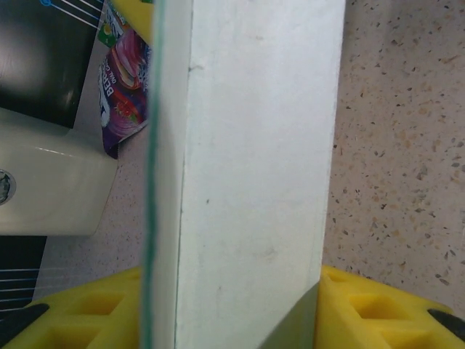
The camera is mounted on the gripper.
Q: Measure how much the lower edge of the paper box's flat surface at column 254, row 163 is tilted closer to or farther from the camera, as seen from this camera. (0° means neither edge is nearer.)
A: 1 degree farther from the camera
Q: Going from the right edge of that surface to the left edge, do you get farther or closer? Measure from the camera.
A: closer
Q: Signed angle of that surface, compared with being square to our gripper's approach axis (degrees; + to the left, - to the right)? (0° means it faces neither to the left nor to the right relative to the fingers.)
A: -20
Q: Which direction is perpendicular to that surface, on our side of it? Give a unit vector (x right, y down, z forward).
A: [0.29, 0.06, -0.96]
